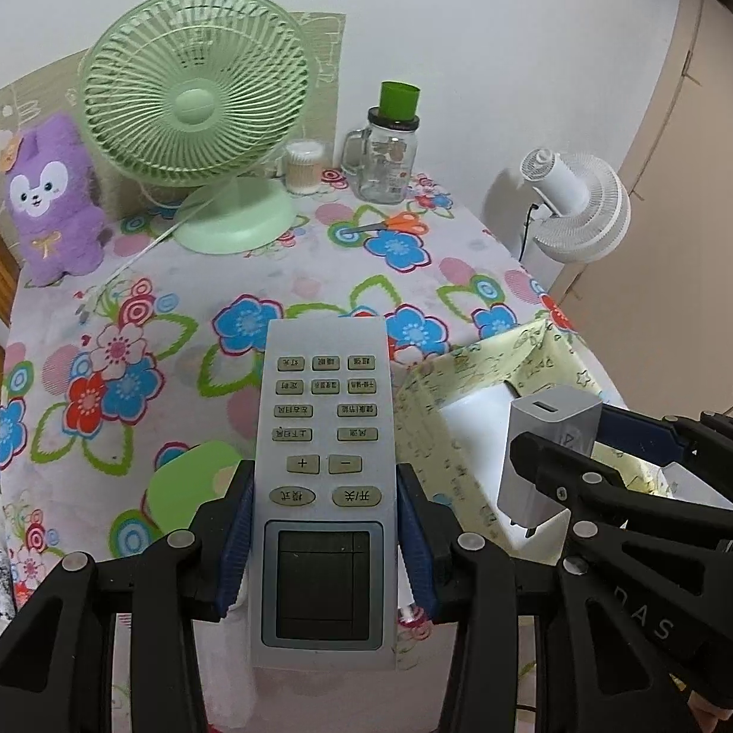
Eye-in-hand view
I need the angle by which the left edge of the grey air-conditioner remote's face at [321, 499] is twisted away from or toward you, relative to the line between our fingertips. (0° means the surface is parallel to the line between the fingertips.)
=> Away by 4°
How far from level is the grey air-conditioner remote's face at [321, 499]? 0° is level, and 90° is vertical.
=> 7°
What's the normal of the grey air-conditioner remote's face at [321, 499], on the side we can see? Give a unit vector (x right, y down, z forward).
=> (0.06, -0.46, -0.89)
